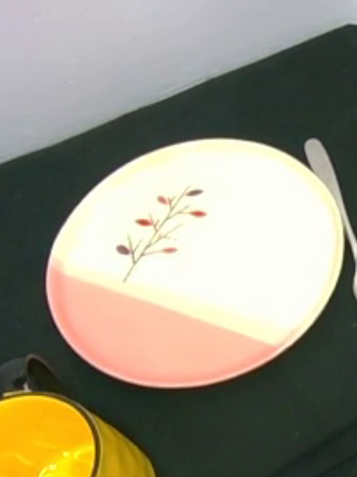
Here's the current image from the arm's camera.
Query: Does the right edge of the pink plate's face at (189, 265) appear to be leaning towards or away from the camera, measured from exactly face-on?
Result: towards the camera
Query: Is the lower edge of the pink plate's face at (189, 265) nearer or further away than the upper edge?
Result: nearer
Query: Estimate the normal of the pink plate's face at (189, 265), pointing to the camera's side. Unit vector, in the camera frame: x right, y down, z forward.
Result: (-0.35, -0.54, -0.77)
